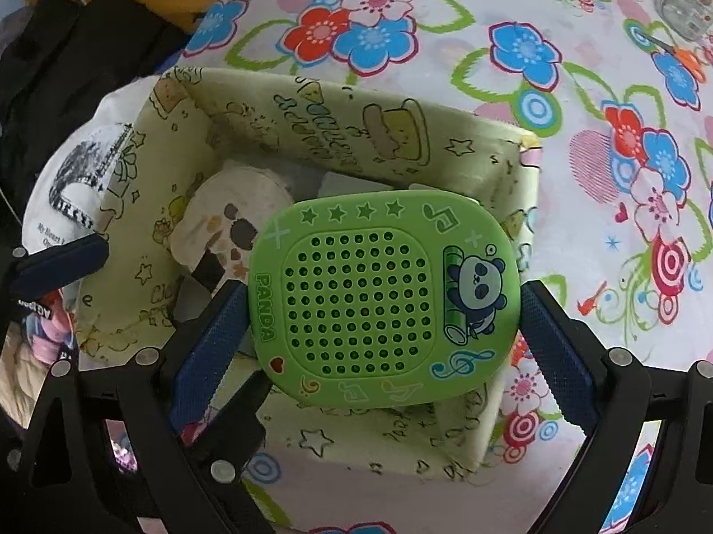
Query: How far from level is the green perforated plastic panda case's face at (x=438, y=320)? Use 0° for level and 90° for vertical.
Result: 6°
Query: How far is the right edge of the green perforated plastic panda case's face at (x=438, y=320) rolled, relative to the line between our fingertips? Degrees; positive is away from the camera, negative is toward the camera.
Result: -1
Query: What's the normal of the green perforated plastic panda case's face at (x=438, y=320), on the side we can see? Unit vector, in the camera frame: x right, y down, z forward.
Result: x=-0.10, y=0.00, z=-1.00
